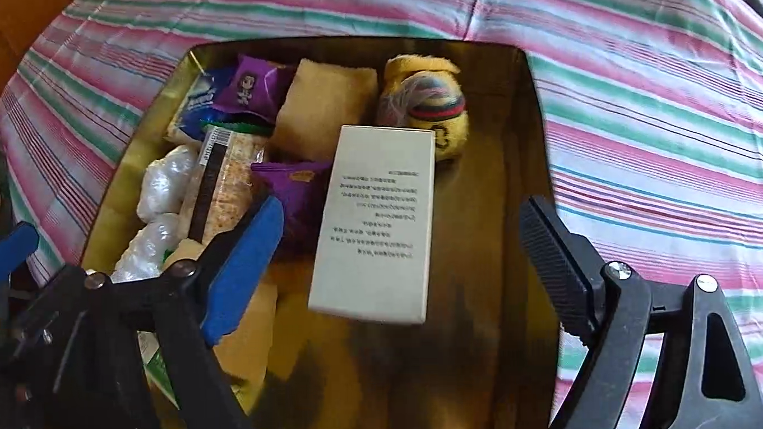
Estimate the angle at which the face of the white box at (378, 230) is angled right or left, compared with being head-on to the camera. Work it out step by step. Normal (right, down, forward): [-0.11, -0.34, -0.93]
Result: 7° left
